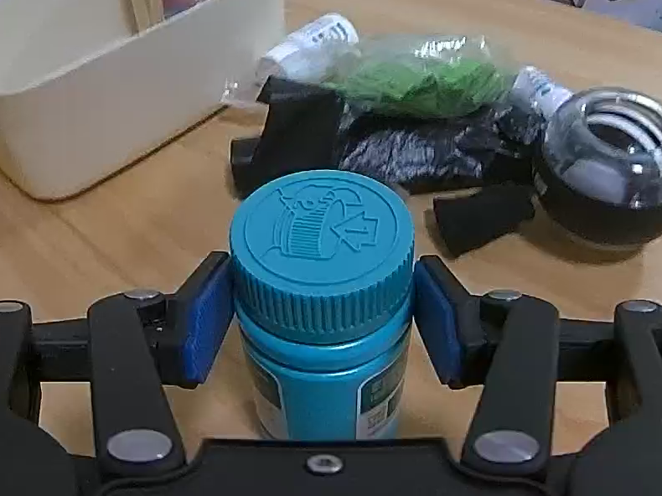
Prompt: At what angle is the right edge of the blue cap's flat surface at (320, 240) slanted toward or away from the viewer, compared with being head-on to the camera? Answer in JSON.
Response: {"direction": "toward", "degrees": 4}

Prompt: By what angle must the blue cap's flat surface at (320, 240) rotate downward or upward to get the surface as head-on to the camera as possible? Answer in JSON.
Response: {"turn": "down", "degrees": 45}

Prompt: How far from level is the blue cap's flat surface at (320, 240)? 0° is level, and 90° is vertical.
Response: 1°

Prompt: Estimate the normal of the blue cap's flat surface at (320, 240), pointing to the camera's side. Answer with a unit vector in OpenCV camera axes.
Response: [-0.04, -0.70, -0.72]

